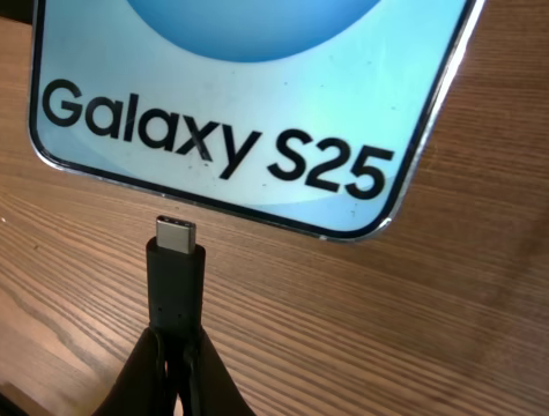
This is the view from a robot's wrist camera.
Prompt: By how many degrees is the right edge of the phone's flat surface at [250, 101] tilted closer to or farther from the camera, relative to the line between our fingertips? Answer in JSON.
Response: {"direction": "closer", "degrees": 15}

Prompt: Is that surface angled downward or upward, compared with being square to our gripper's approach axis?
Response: up

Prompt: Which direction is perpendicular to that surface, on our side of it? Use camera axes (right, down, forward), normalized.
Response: (-0.01, 0.22, -0.98)

